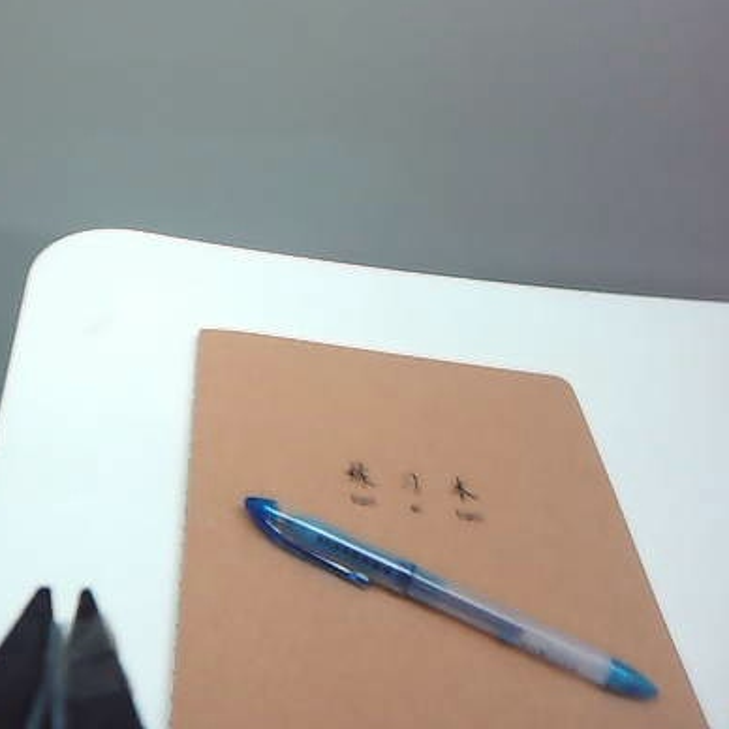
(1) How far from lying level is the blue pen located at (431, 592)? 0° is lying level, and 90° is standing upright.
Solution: 2°.
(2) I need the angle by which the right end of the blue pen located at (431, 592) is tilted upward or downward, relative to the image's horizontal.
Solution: Downward by 24°.
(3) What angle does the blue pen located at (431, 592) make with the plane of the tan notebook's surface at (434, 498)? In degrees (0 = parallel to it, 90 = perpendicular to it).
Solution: 1°.
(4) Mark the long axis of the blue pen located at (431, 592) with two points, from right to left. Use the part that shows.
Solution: (657, 690) and (241, 508)
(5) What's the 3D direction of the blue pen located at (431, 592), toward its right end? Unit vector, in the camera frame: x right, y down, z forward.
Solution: x=0.94, y=0.35, z=-0.01
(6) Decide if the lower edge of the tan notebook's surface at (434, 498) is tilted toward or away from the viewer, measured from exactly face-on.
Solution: Toward the viewer.
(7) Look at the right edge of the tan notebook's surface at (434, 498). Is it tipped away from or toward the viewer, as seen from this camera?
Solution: Away from the viewer.
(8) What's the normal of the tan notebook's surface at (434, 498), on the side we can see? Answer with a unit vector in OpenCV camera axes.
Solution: x=0.24, y=-0.73, z=-0.64
